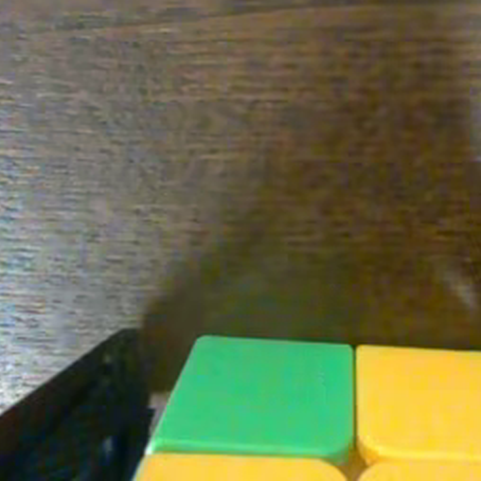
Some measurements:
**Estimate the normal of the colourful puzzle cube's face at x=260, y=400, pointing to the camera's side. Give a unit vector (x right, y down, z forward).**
(0.01, -0.94, -0.35)

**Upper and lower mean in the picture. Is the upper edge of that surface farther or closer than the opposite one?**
farther

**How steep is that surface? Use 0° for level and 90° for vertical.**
87°

